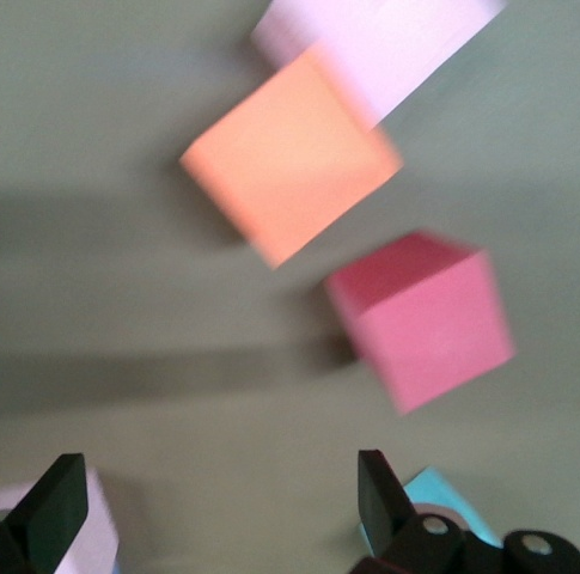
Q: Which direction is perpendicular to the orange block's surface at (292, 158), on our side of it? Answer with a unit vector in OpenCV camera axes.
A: x=0.21, y=0.29, z=-0.93
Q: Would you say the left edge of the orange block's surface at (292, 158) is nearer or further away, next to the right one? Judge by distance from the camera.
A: Nearer
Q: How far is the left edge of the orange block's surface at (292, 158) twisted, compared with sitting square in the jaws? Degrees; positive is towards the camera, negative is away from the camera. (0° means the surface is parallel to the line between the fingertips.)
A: 7
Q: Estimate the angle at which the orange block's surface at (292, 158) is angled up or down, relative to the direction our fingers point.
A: Down by 11°
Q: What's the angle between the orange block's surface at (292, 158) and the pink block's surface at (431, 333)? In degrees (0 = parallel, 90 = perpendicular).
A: 2°
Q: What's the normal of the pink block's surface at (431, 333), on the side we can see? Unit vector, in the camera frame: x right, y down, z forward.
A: x=0.18, y=0.28, z=-0.94
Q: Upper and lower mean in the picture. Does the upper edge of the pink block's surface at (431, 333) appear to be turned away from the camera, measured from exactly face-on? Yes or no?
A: No
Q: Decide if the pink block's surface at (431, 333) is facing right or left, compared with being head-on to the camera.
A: Right
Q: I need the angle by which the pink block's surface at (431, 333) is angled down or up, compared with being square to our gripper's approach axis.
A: Down by 10°
